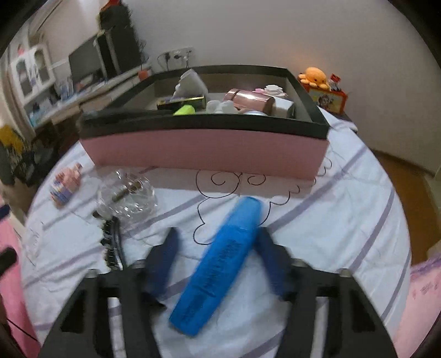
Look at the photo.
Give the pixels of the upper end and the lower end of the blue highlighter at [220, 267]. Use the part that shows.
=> [257, 199] and [178, 330]
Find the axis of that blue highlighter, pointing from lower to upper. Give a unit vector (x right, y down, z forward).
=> x=0.49, y=-0.69, z=0.54
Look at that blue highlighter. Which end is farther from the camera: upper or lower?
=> Upper.
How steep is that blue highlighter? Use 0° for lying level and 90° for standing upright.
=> 2 degrees.
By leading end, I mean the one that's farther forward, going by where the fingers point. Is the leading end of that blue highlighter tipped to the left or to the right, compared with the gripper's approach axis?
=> Right.
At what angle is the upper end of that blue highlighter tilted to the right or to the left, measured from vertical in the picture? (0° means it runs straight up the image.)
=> Right by 31 degrees.
